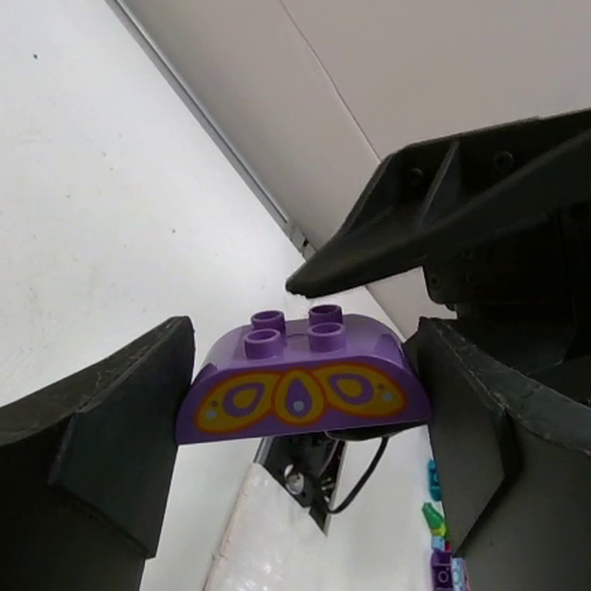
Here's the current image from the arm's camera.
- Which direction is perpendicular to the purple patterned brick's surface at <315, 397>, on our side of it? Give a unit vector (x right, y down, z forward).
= x=-0.06, y=0.16, z=-0.98
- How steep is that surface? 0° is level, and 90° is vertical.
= 66°
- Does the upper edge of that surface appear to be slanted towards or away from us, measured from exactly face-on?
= towards
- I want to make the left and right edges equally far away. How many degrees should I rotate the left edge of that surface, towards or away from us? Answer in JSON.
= {"turn": "towards", "degrees": 2}
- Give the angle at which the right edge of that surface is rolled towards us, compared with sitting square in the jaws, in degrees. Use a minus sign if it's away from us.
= 0
